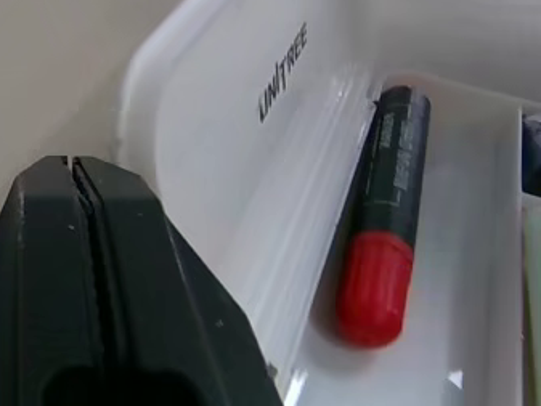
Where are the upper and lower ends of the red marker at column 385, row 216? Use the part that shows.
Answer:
column 407, row 87 and column 363, row 346
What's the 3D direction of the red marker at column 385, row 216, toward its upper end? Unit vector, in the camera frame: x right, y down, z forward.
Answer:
(0.23, -0.63, 0.74)
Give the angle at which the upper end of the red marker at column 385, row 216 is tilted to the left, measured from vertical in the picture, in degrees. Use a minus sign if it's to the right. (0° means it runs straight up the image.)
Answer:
-10
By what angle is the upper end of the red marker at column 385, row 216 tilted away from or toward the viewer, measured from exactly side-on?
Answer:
away by 51 degrees
